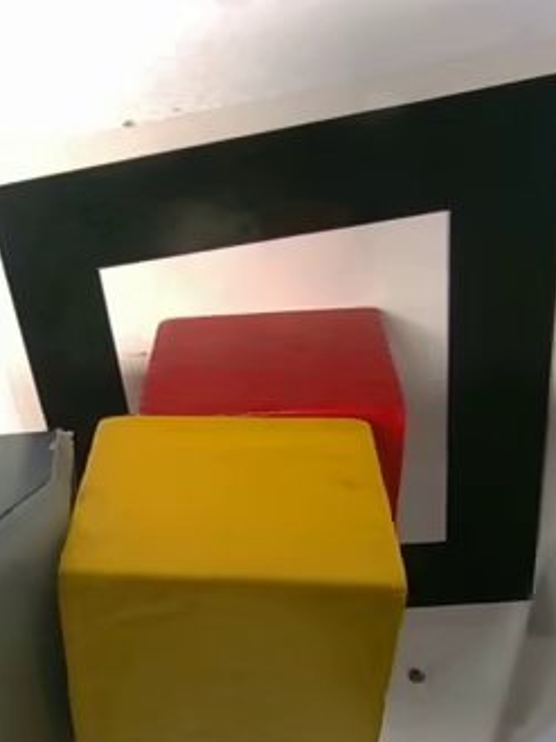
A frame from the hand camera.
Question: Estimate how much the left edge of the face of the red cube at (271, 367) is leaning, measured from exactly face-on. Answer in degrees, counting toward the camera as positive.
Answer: -3

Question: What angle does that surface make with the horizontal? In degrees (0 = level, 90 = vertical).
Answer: 90 degrees

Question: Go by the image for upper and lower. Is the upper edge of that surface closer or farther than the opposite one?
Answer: Farther

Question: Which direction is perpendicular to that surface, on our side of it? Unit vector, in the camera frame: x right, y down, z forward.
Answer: x=-0.02, y=-0.90, z=-0.44

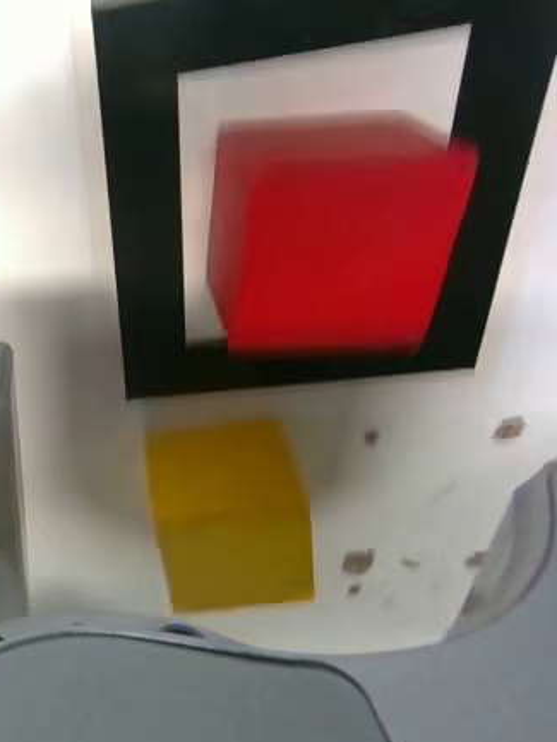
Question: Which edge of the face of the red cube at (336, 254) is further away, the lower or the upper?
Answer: The lower edge

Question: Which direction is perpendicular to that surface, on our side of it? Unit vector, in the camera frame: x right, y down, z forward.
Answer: x=0.22, y=0.54, z=-0.81

